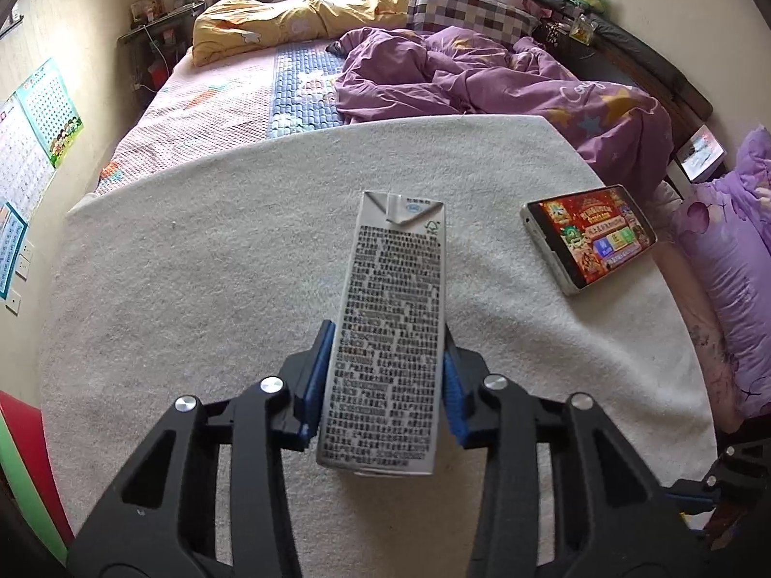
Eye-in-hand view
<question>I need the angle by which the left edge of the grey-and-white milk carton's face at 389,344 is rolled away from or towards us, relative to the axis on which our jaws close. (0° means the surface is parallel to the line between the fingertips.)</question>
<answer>towards by 6°</answer>
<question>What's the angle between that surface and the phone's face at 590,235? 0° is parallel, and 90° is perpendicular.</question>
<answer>2°</answer>
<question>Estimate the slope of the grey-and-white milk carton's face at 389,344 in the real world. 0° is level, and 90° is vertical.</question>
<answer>4°</answer>
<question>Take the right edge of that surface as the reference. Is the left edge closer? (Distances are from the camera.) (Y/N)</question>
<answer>Y</answer>
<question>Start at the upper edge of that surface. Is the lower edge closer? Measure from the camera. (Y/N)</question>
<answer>Y</answer>
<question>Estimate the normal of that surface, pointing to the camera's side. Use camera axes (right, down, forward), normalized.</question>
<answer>x=0.12, y=-0.37, z=-0.92</answer>
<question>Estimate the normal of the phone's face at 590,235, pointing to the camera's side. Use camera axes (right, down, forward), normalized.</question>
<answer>x=0.11, y=-0.39, z=-0.91</answer>
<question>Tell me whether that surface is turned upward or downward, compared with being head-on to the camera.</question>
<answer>up</answer>
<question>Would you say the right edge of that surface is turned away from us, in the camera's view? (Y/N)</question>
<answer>Y</answer>
